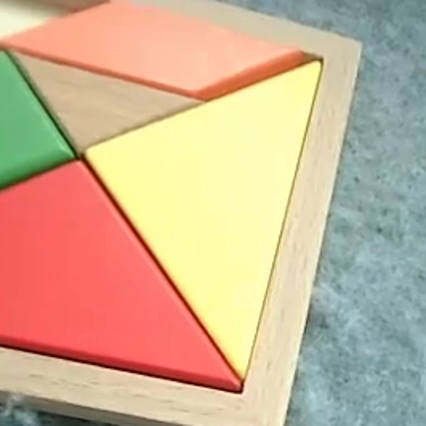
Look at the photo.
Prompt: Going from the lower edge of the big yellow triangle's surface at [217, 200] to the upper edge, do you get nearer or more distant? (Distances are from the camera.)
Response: more distant

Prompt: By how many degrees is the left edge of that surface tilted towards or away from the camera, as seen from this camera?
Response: 1° towards

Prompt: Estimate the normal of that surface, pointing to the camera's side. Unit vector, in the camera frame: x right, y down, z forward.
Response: x=0.01, y=-0.56, z=-0.83

